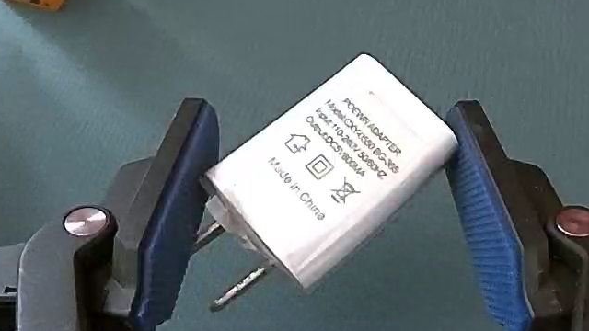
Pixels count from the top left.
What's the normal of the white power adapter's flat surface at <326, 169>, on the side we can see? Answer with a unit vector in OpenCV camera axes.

(-0.01, -0.29, -0.96)

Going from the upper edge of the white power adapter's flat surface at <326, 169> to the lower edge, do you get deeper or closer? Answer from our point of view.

closer

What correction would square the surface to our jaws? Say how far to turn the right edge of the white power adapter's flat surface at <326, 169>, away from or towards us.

turn it towards us by 2°

